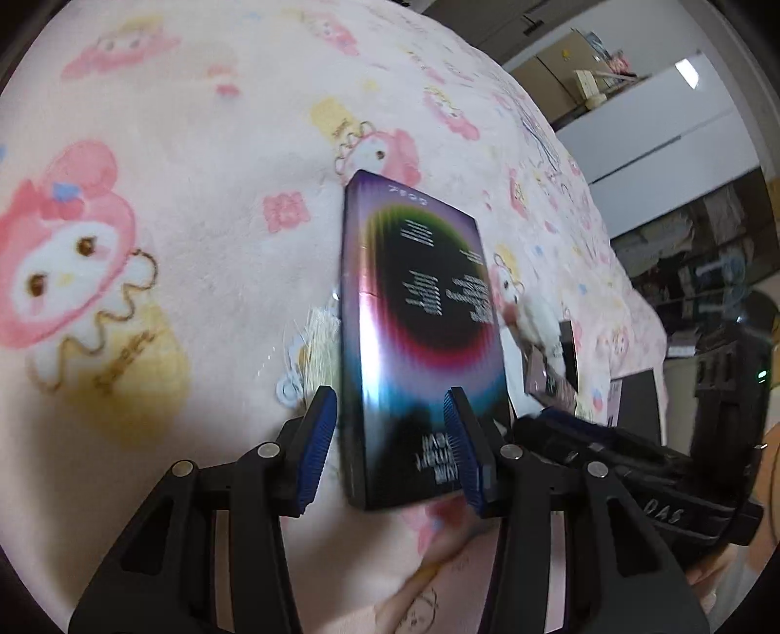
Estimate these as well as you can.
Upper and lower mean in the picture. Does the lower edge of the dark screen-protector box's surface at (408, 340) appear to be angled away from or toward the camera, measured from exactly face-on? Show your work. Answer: Normal (right, down, forward): (0.52, -0.29, -0.80)
Result: Toward
